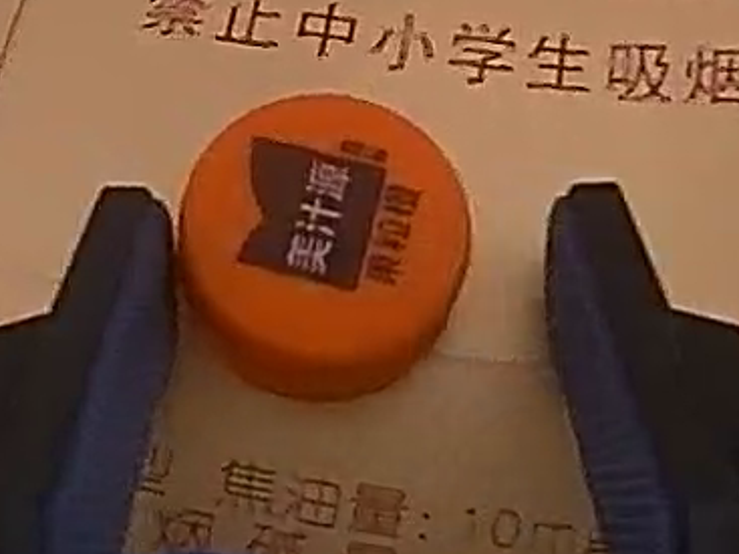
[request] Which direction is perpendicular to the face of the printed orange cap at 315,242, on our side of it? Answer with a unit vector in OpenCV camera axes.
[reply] (-0.04, -0.23, -0.97)
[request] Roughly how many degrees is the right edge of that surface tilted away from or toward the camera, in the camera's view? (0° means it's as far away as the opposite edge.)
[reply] Toward the camera by 5°
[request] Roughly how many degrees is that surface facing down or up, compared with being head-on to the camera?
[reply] Up by 15°
